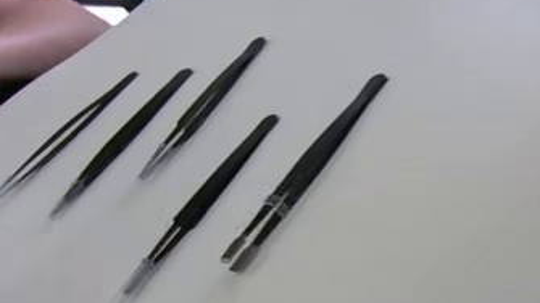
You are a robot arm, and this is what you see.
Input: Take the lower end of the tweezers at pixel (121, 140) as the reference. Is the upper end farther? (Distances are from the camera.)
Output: yes
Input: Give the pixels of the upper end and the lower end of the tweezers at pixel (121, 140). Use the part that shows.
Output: (188, 68) and (50, 217)
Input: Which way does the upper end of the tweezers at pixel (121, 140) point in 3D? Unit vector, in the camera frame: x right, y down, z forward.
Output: (0.53, -0.70, 0.48)
